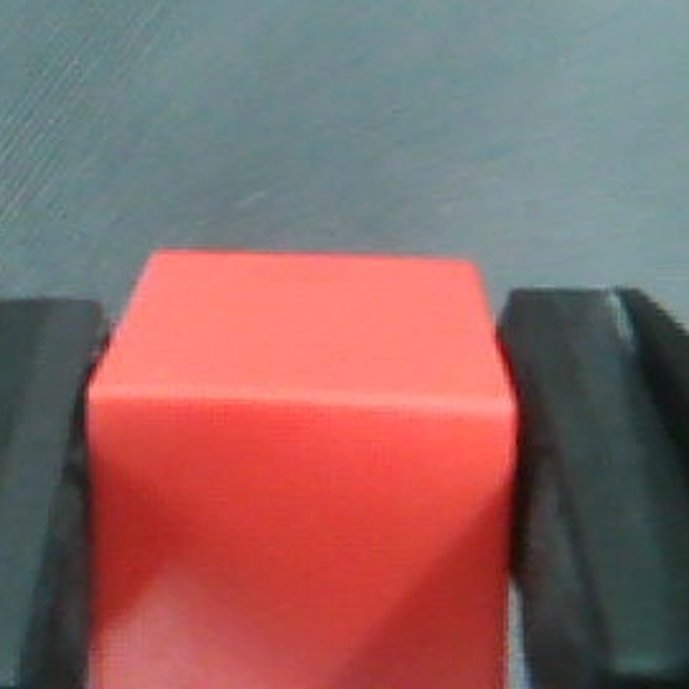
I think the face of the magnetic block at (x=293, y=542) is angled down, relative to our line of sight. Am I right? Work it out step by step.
Normal (right, down, forward): (-0.01, 0.52, -0.86)
Result: Yes
